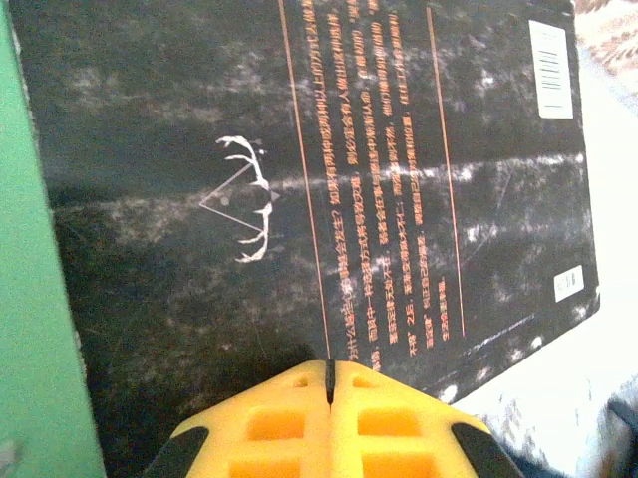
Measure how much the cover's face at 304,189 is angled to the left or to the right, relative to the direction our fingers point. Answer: Right by 37°.
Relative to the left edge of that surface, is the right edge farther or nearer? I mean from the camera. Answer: Farther.
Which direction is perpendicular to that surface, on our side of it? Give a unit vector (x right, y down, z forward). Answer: [0.54, 0.00, -0.84]
